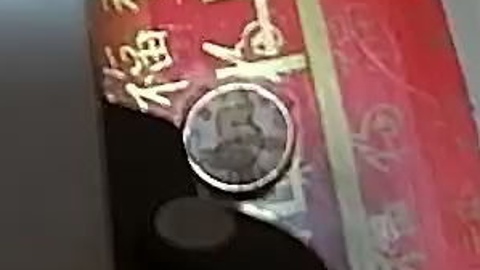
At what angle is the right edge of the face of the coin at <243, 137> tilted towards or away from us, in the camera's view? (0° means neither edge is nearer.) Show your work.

Normal (right, down, forward): (0.09, -0.18, -0.98)
Result: 6 deg away.

